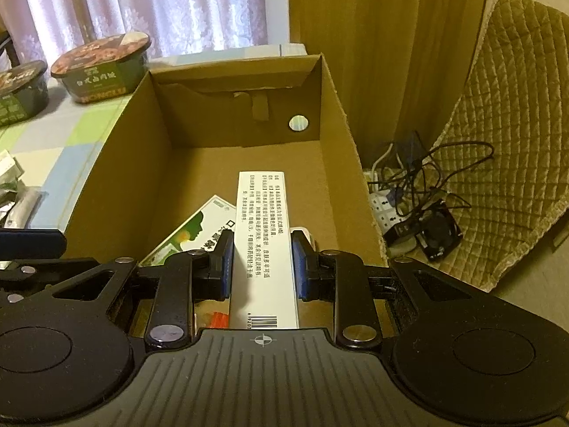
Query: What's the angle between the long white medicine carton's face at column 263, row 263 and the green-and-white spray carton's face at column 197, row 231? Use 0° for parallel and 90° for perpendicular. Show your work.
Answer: Normal (right, down, forward): [0.01, -0.52, -0.85]
Other normal: [-0.01, -0.61, -0.79]
Result: 6°
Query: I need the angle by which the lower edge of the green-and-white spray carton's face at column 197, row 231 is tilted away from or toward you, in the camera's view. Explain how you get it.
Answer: Normal (right, down, forward): [-0.01, -0.61, -0.79]
Result: 35° toward me
